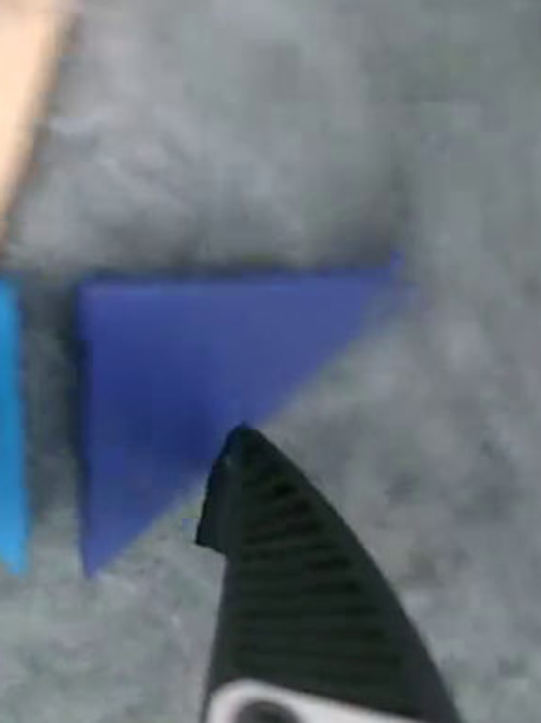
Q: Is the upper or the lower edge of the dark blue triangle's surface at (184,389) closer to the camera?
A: upper
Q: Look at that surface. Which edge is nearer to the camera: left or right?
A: left
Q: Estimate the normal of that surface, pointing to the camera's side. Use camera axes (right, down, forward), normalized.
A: (0.34, 0.47, -0.82)
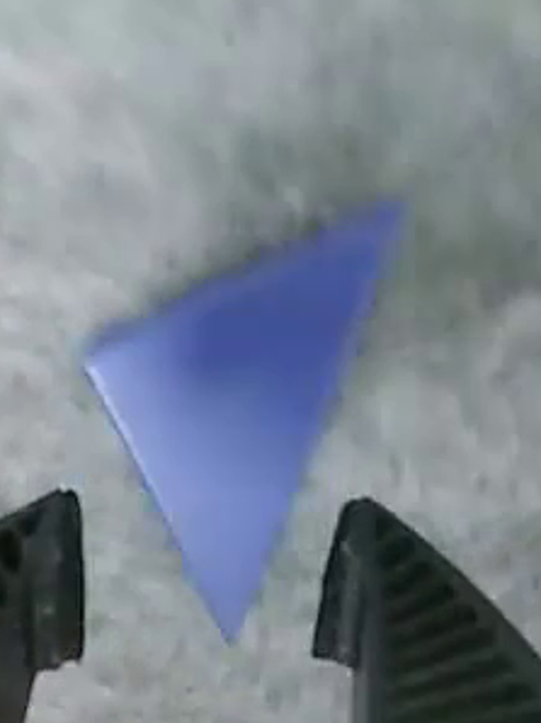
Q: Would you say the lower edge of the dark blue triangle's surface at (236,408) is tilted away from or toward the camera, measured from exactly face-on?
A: away
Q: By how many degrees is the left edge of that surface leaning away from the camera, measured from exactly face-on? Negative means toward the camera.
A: -5
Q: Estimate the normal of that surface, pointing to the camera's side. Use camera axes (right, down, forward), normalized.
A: (0.12, 0.25, -0.96)
